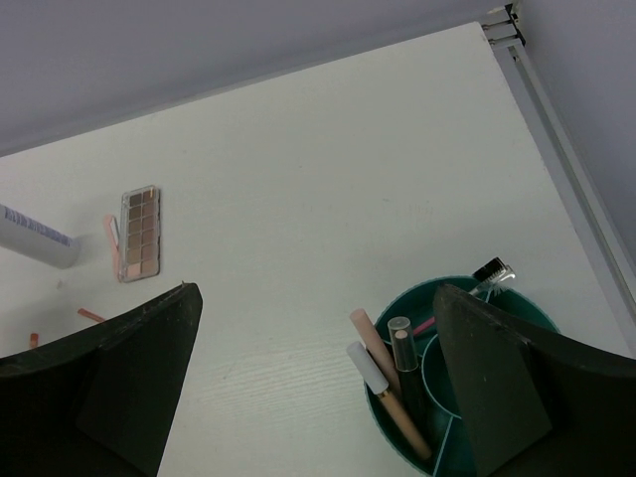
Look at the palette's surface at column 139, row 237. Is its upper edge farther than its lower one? yep
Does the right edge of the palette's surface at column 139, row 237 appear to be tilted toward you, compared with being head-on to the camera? yep
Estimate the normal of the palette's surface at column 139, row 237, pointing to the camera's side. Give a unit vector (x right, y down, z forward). x=-0.23, y=-0.37, z=-0.90
